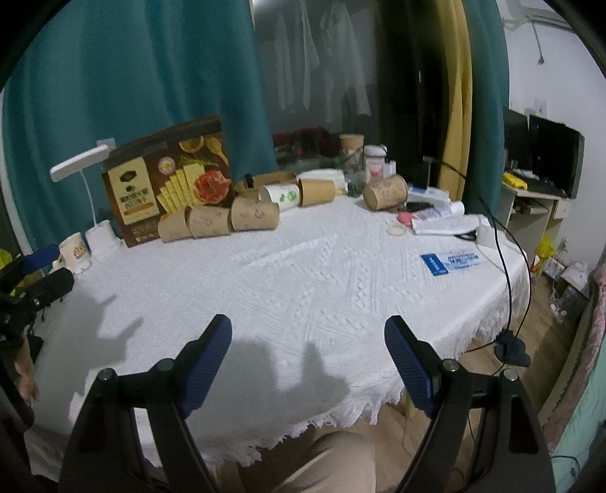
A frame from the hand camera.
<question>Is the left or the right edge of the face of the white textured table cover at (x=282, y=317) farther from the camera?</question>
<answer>Left</answer>
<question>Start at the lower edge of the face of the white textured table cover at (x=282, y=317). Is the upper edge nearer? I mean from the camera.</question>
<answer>No</answer>
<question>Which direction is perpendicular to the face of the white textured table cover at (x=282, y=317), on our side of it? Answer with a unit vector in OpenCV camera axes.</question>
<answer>x=-0.10, y=-0.84, z=-0.54</answer>
